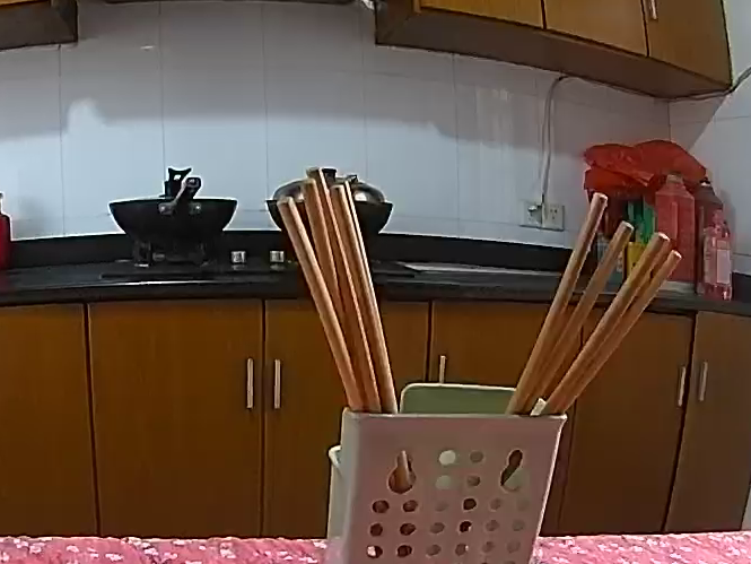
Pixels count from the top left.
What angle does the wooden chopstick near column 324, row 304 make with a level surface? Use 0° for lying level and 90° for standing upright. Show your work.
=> Ends: lower column 359, row 411; upper column 285, row 198
Axis, upper to lower (right, down, forward): (0.24, 0.85, 0.46)
Up: (0.05, -1.00, -0.06)
Result: 60°
